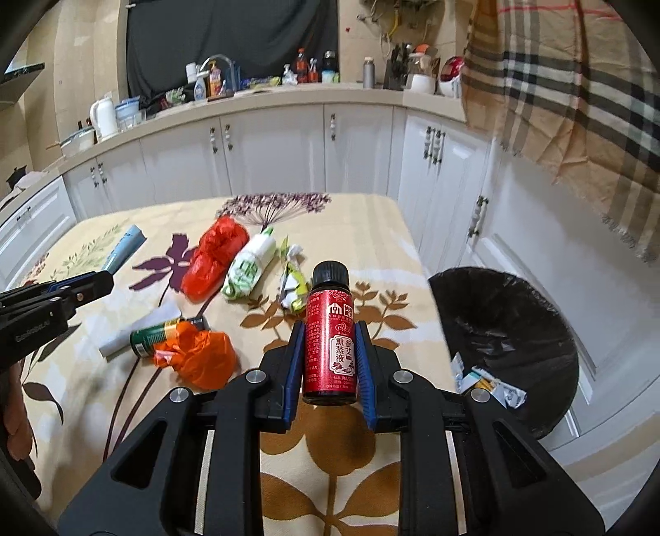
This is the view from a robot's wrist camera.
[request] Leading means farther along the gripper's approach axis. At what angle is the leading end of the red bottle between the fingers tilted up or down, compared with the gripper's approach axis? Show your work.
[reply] Ends: upper <330, 260>; lower <332, 405>
Axis, lower to upper (right, down, forward): x=0.00, y=-0.76, z=0.65
Fingers: x=0.00, y=-0.26, z=0.96
Result: 34° up
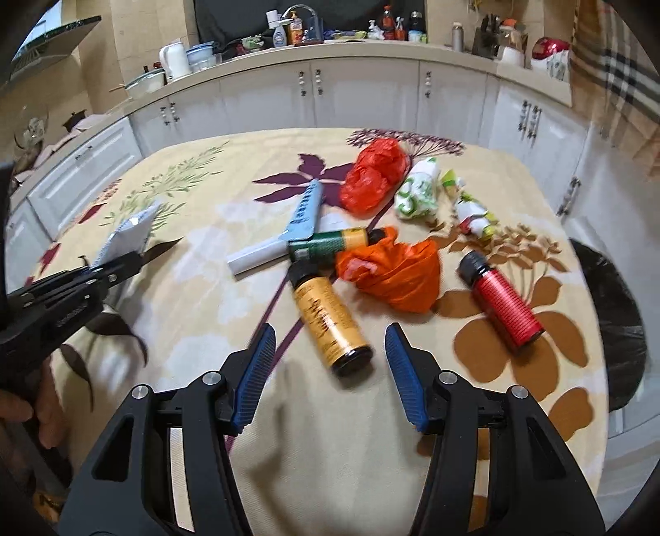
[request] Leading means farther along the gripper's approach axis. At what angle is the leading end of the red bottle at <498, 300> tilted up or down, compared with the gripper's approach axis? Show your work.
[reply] Ends: upper <463, 257>; lower <530, 345>
Axis, lower to upper (right, down, forward): x=-0.29, y=-0.68, z=0.68
Fingers: x=0.00, y=-0.26, z=0.96
Result: 30° up
